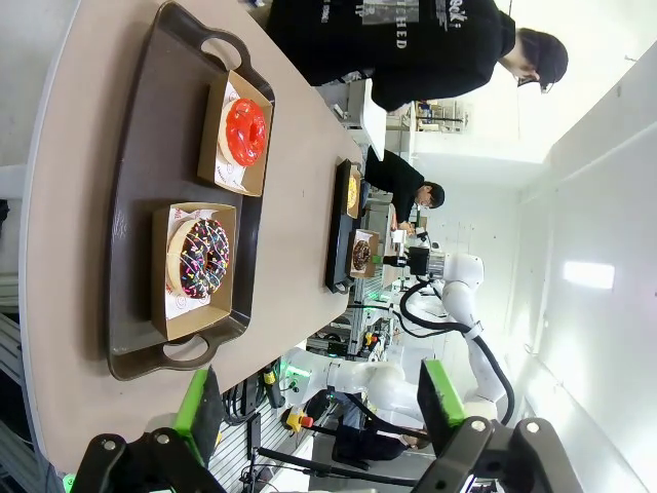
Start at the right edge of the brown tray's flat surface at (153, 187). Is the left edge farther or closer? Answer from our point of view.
Closer
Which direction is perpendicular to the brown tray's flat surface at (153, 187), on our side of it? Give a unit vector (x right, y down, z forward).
x=0.95, y=0.10, z=-0.30
